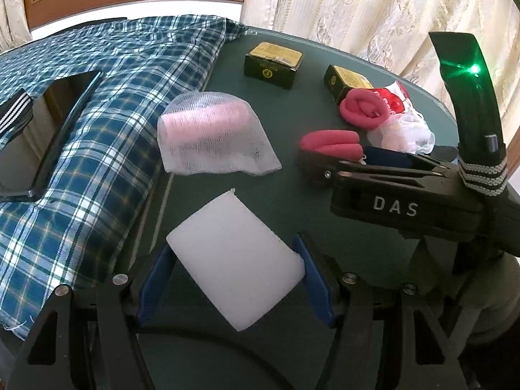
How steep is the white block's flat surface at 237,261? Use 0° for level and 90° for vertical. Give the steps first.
Normal (right, down, forward): [0.08, -0.51, -0.86]
Up: [0.19, -0.52, -0.83]
Result: 7 degrees
